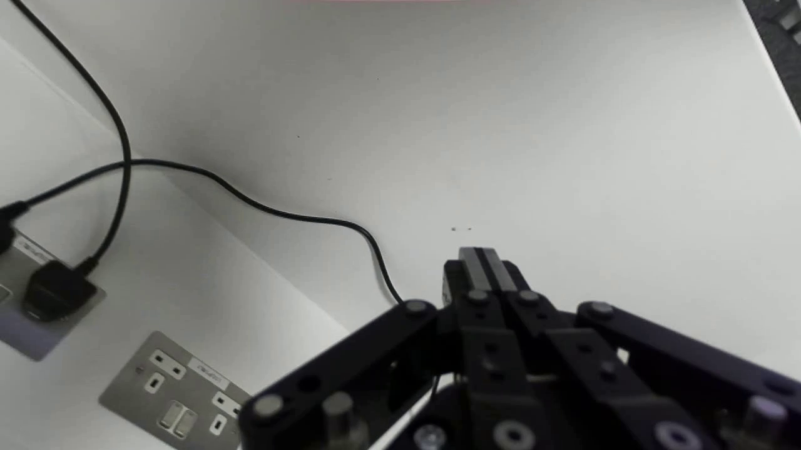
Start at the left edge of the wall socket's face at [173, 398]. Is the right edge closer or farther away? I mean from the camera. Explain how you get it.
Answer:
Normal (right, down, forward): x=0.72, y=-0.45, z=-0.53
Result: Farther away.
